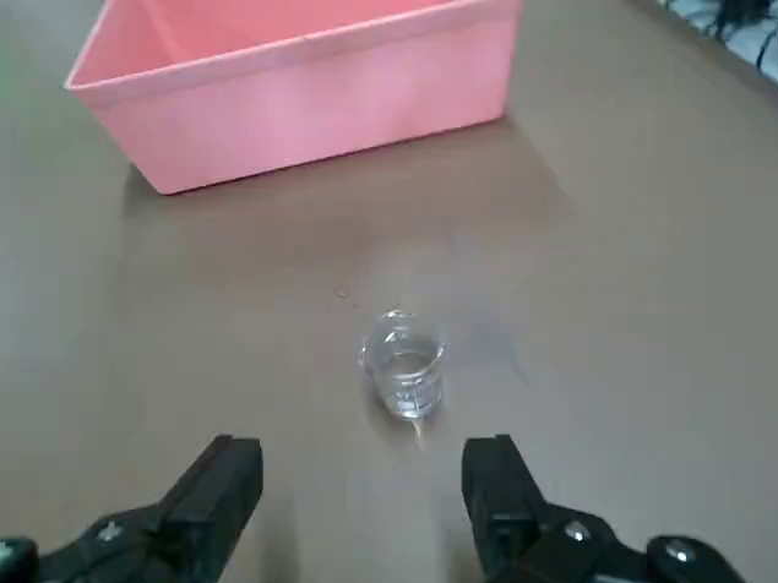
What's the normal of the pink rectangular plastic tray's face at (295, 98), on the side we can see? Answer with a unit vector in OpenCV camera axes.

[0.19, 0.82, -0.55]

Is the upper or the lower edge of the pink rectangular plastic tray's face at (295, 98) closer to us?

the upper edge

